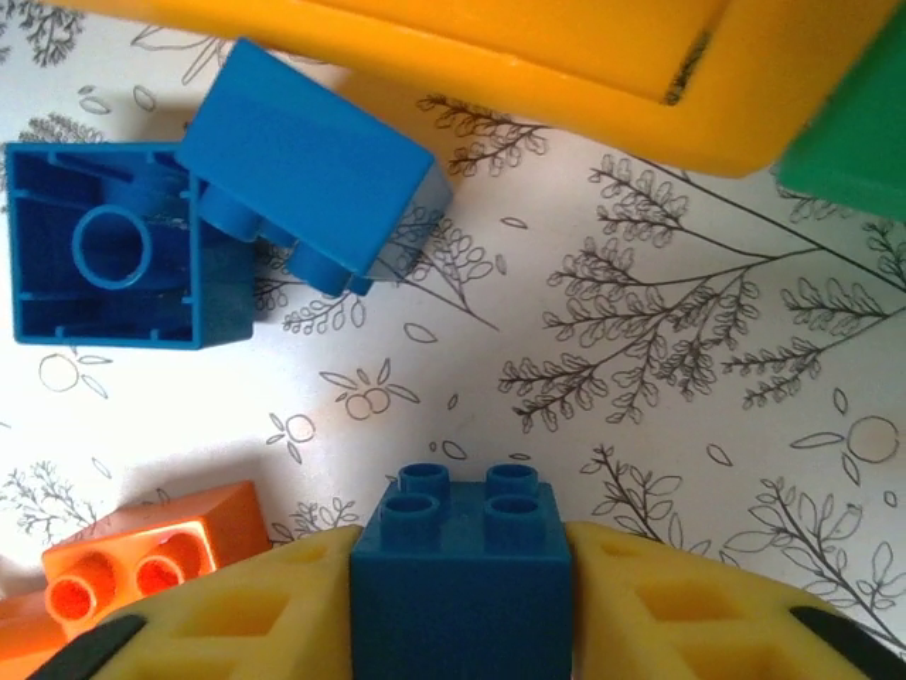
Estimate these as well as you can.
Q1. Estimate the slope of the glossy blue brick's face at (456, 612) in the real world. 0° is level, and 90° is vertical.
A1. 3 deg

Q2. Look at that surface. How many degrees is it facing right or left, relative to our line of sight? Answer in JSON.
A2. {"direction": "left", "degrees": 1}

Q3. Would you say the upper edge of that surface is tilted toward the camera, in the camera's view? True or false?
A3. true

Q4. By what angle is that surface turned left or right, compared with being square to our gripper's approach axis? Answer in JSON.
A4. {"direction": "left", "degrees": 1}

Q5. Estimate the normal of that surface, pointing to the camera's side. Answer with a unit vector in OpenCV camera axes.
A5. (-0.03, 0.10, -0.99)

